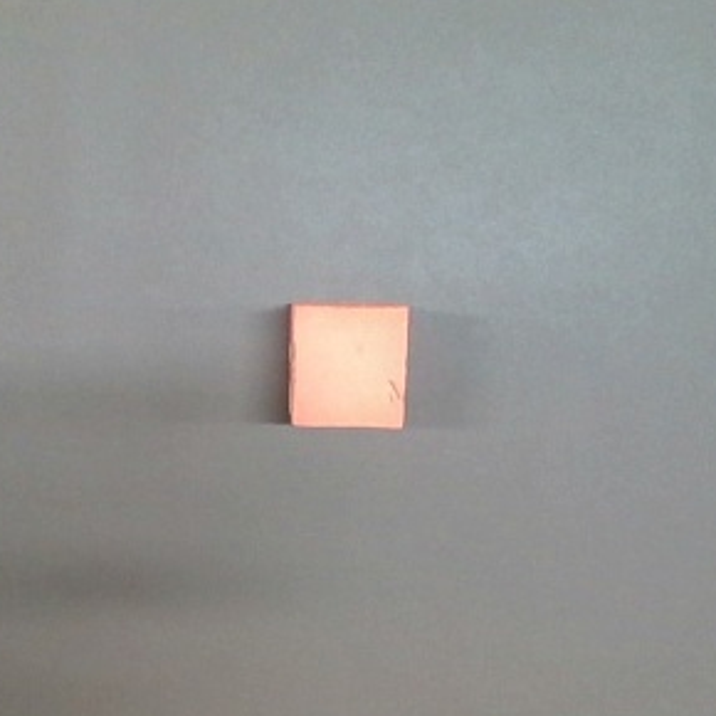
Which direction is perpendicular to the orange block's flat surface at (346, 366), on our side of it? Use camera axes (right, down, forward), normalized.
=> [0.06, 0.01, -1.00]
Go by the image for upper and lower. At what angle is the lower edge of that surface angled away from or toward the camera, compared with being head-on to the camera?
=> Away by 1°.
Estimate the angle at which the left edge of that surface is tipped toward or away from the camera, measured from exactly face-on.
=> Toward by 3°.
